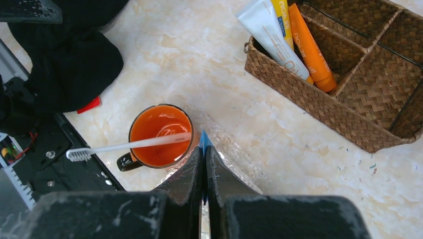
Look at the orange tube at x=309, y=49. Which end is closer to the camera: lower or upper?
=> The upper end
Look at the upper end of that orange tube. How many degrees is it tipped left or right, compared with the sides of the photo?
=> Left by 26 deg
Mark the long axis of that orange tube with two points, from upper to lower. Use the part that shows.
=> x=288, y=7 and x=329, y=91
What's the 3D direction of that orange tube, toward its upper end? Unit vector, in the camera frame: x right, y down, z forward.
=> x=-0.52, y=-0.83, z=-0.19
